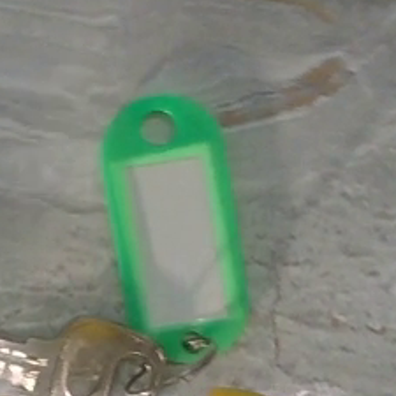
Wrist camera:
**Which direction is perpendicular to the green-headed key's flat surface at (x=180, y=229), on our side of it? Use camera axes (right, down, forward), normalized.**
(0.03, 0.14, -0.99)

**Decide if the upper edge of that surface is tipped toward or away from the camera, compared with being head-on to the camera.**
toward the camera

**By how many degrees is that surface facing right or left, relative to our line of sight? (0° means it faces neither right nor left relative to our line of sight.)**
0 degrees

